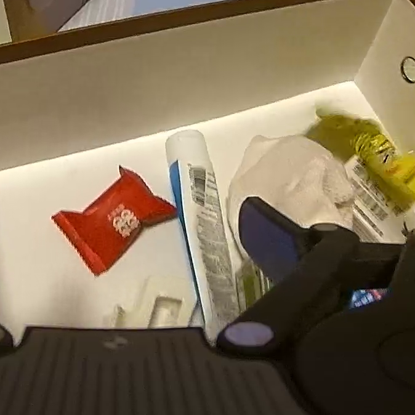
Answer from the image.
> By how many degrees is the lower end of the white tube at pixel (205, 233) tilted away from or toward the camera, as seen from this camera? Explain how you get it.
Ends: lower (227, 336); upper (181, 130)
Axis, upper to lower (right, down, forward): (0.22, 0.89, -0.40)
Result: Toward the camera by 22 degrees.
